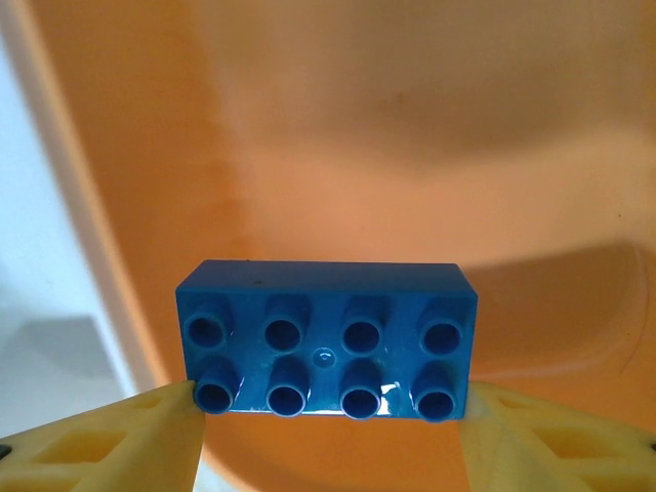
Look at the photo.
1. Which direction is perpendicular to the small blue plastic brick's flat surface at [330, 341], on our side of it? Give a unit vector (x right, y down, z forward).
(-0.07, 0.25, -0.97)
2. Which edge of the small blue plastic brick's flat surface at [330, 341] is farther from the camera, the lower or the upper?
lower
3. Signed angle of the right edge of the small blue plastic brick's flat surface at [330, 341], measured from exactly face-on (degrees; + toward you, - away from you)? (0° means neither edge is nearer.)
4
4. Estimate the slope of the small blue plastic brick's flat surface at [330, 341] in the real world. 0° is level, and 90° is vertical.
14 degrees
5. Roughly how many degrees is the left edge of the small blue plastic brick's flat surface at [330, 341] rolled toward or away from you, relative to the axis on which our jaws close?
away by 4 degrees
